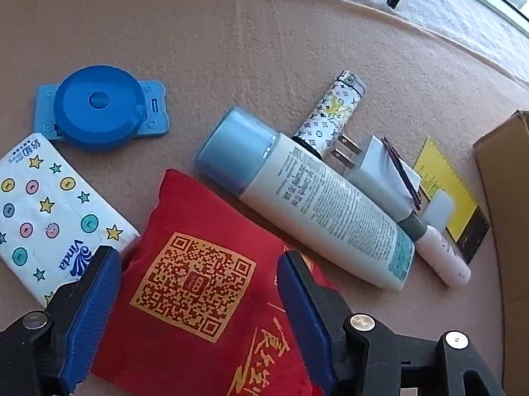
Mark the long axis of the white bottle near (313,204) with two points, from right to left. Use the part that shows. (409,279) and (214,130)
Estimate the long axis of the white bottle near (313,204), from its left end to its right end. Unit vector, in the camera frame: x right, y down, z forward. x=0.79, y=0.58, z=0.18
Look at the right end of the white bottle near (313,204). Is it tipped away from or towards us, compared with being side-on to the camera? Away.
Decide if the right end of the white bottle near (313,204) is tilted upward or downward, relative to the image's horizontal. Down.
